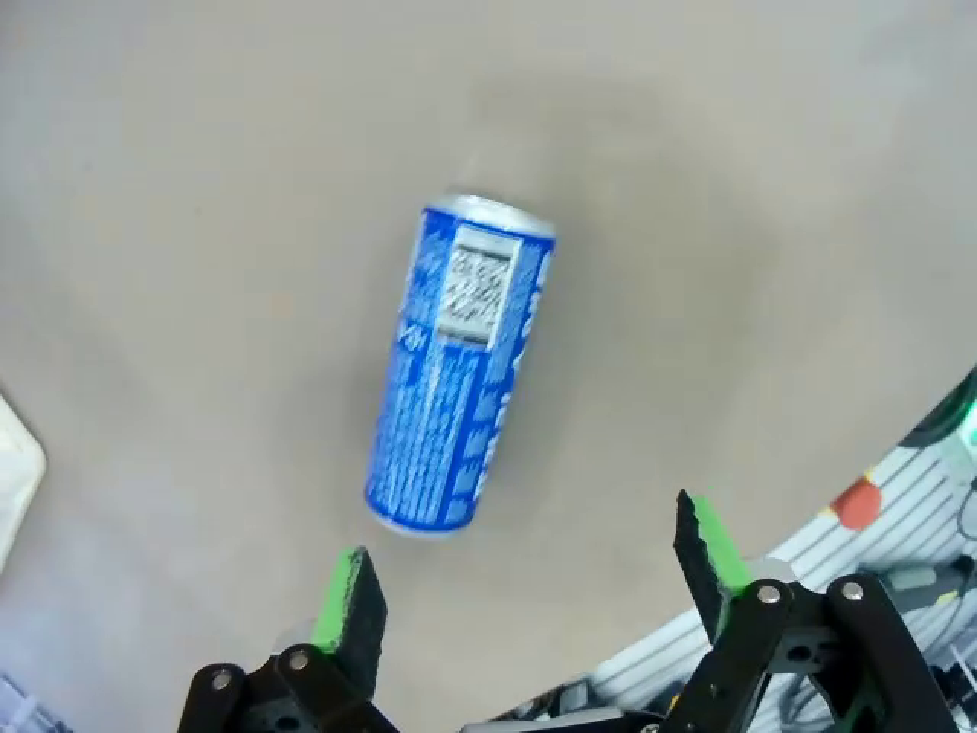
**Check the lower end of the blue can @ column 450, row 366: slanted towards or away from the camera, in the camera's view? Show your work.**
Ends: lower column 411, row 532; upper column 493, row 200
Axis, upper to lower (right, down, forward): [-0.25, 0.93, 0.27]
Result: Away from the camera

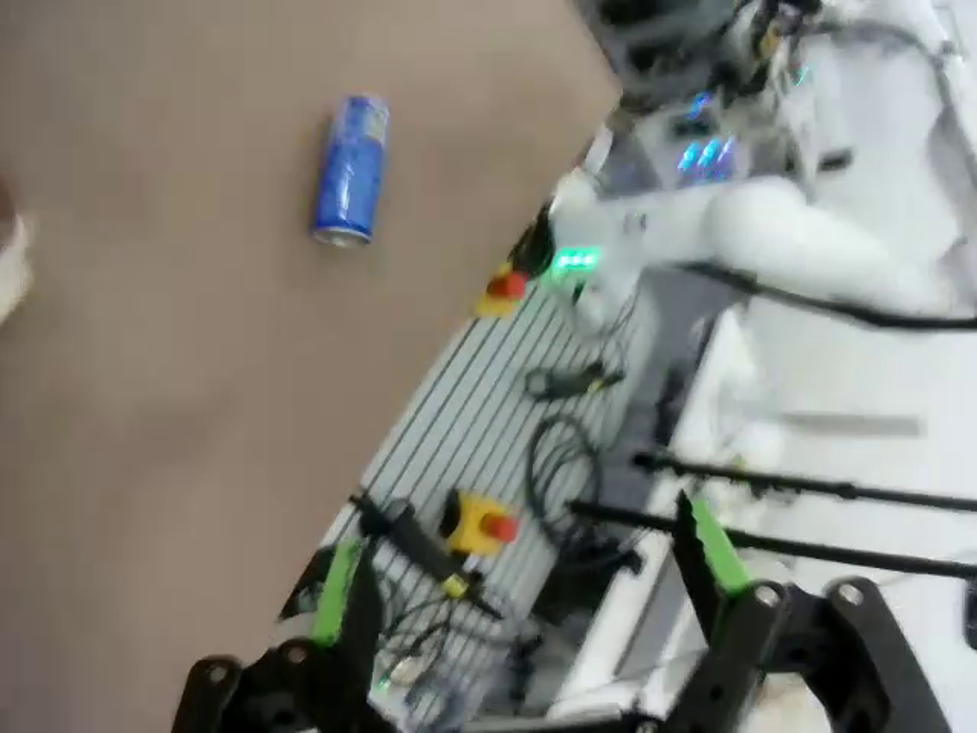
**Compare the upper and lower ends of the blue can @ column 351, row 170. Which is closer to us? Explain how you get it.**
Ends: lower column 340, row 246; upper column 365, row 95
Axis, upper to lower (right, down, forward): [-0.07, 0.99, -0.10]
Result: The lower end

